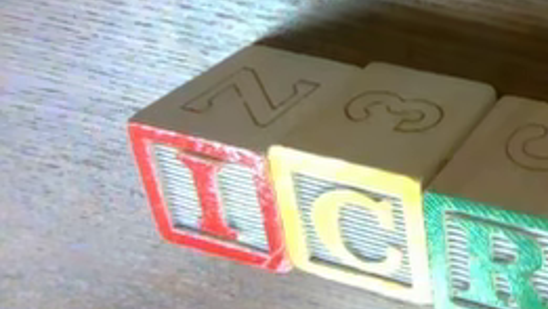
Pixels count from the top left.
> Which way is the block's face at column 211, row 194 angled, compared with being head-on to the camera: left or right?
Left
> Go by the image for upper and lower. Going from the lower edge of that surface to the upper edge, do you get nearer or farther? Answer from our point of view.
Nearer
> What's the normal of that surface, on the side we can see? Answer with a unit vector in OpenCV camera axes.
x=-0.63, y=0.53, z=-0.56
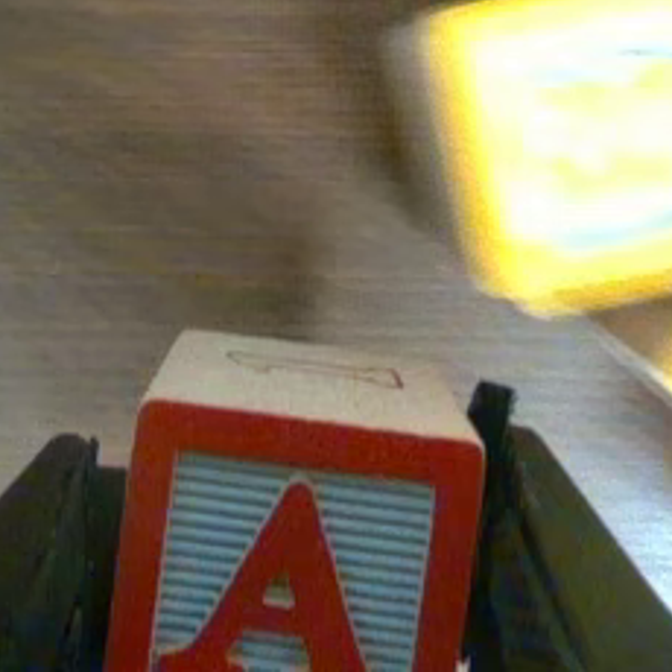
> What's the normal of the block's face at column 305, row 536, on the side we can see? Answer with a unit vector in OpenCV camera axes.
x=0.08, y=0.14, z=-0.99
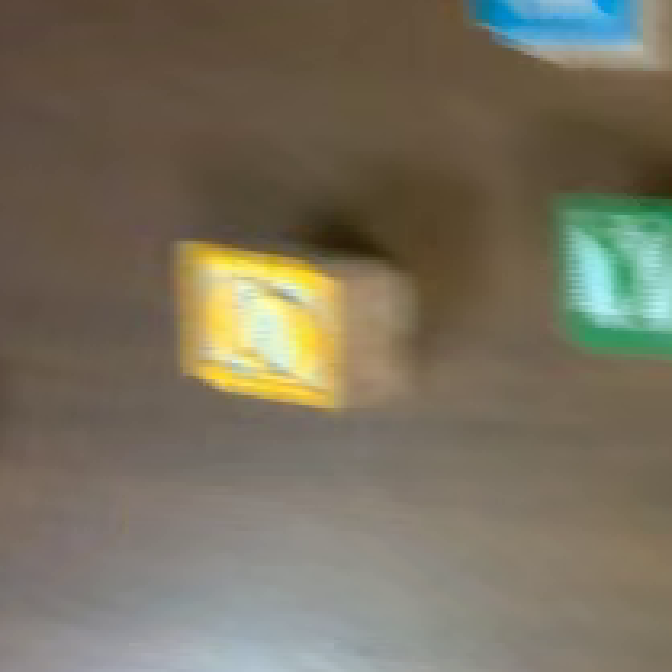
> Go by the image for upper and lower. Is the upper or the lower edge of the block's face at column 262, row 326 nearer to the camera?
Upper
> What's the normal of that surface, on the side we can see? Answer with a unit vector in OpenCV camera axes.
x=-0.56, y=0.15, z=-0.82
